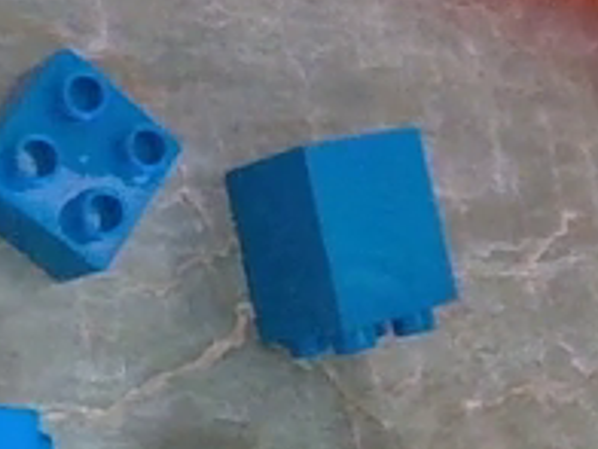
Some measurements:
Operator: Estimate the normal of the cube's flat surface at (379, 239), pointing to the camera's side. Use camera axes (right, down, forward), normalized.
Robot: x=0.55, y=-0.14, z=-0.82
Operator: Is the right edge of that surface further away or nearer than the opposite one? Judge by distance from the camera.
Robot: further away
